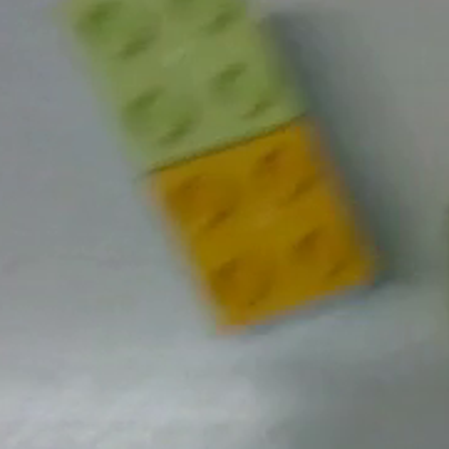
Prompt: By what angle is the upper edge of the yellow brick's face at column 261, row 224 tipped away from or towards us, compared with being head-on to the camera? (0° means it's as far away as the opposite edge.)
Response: away by 6 deg

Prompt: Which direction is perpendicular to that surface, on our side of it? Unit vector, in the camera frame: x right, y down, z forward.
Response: x=-0.16, y=-0.10, z=-0.98

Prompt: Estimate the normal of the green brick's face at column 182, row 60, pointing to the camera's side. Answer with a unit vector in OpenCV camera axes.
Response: x=-0.14, y=-0.10, z=-0.98

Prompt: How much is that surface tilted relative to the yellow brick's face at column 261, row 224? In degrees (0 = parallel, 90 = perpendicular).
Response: 1 deg

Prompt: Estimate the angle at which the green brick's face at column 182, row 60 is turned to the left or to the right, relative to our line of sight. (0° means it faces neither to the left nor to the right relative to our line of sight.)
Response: left by 10 deg

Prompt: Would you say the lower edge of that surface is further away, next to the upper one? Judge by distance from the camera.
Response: no

